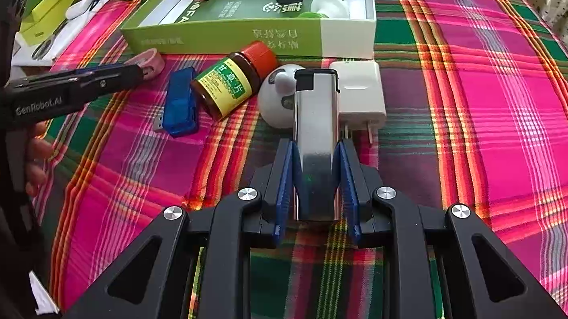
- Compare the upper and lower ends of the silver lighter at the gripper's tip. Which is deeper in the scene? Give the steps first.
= Ends: upper (315, 69); lower (317, 222)
Axis, lower to upper (right, down, forward): (0.02, -0.99, 0.15)
Result: Upper
